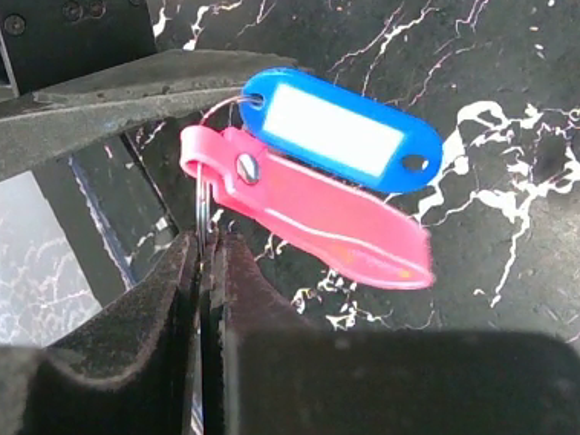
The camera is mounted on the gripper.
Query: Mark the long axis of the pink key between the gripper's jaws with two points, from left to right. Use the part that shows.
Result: [180, 135] and [435, 277]
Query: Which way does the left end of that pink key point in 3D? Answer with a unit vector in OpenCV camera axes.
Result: [-0.78, -0.42, -0.46]
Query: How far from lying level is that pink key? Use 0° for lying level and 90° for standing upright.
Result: 51 degrees
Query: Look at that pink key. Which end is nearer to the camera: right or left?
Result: Left
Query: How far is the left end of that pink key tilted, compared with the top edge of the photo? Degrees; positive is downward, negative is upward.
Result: -29
